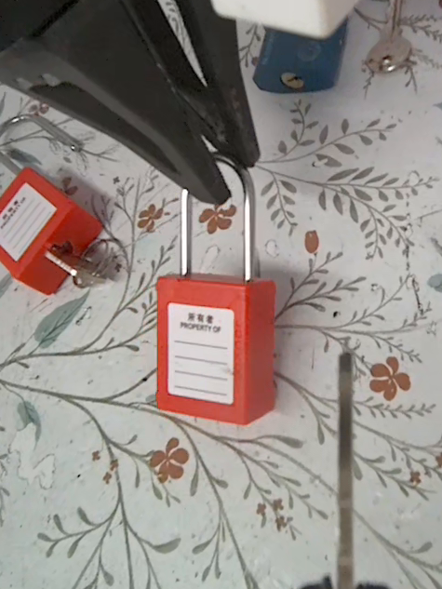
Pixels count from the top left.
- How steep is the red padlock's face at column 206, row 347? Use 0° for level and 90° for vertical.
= 25 degrees
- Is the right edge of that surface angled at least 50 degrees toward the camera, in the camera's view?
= No
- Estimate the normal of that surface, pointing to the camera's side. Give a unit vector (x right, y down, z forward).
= x=-0.53, y=0.07, z=-0.85
